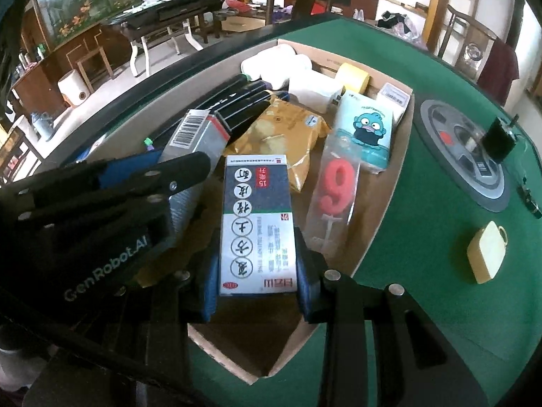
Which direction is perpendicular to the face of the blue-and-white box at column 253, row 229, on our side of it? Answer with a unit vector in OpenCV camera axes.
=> x=0.03, y=-0.40, z=-0.92
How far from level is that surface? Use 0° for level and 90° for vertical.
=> 4 deg
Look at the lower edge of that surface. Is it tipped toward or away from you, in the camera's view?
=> toward
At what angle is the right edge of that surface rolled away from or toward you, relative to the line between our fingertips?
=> 2 deg toward
